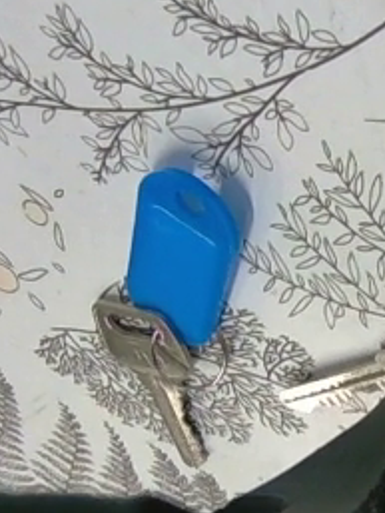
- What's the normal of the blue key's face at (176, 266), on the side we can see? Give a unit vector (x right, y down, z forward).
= (-0.60, 0.54, -0.59)
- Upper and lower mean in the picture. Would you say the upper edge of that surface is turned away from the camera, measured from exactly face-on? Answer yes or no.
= no
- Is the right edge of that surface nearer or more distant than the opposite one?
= nearer
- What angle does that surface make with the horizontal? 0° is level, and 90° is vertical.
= 7 degrees
